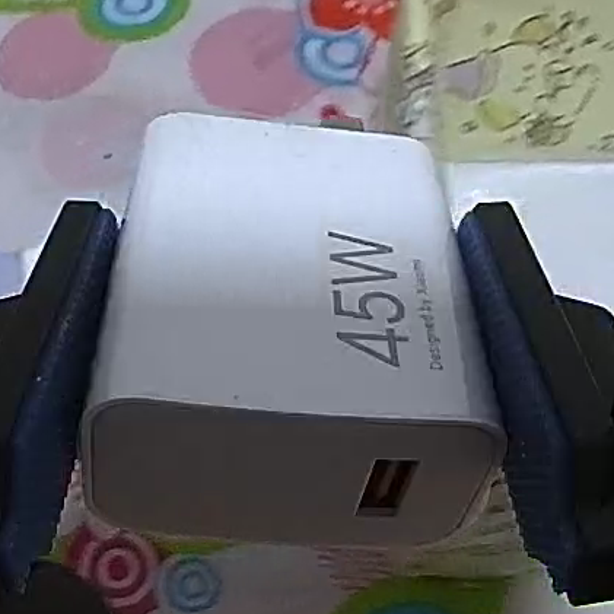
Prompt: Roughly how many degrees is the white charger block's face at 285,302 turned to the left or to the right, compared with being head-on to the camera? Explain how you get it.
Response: Normal (right, down, forward): (0.15, -0.71, -0.69)
Result: to the right by 11 degrees

